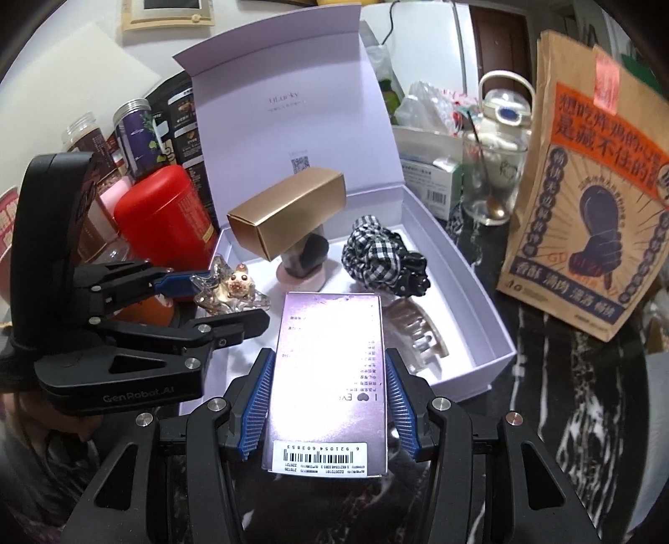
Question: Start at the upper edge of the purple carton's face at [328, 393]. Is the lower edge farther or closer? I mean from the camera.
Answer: closer

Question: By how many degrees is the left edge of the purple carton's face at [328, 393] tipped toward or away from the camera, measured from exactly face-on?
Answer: away from the camera by 2 deg

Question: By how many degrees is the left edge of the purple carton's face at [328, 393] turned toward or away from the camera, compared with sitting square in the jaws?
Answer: away from the camera by 2 deg

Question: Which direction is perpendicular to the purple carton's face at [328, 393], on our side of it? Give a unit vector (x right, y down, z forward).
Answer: x=-0.02, y=-0.65, z=-0.76

